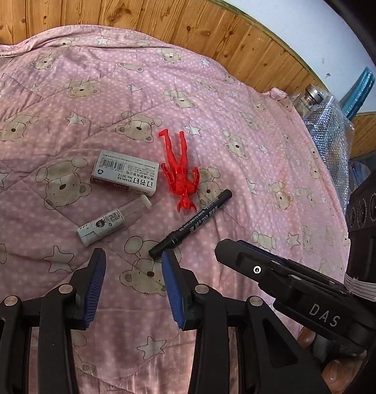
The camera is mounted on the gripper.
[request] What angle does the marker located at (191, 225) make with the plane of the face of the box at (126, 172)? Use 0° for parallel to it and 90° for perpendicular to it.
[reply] 0°
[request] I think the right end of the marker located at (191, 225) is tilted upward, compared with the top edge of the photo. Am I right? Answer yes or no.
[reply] yes
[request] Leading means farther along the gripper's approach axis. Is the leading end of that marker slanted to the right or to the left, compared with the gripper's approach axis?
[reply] right
